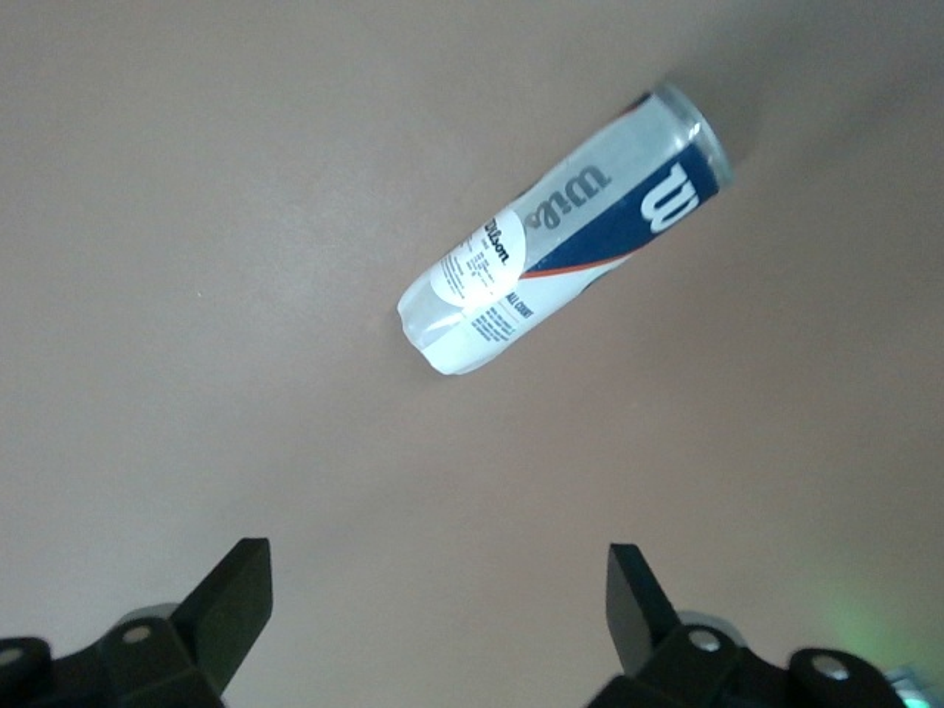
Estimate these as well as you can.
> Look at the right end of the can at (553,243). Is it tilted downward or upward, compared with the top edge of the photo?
Up.
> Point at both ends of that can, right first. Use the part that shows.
(710,127) and (414,346)
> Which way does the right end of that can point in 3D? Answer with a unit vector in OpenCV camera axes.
(0.78, -0.56, -0.29)
